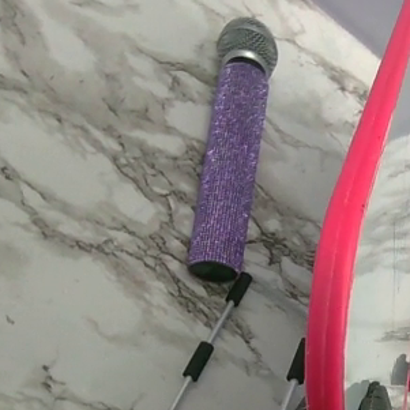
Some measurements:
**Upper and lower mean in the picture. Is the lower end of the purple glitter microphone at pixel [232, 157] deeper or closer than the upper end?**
Closer.

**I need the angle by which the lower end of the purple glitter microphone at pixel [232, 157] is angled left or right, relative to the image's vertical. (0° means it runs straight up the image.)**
Left by 10 degrees.

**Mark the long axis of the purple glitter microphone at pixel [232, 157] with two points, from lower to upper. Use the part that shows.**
[211, 281] and [256, 20]

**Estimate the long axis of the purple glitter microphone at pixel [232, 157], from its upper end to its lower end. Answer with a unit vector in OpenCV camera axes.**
[-0.18, 0.82, -0.54]

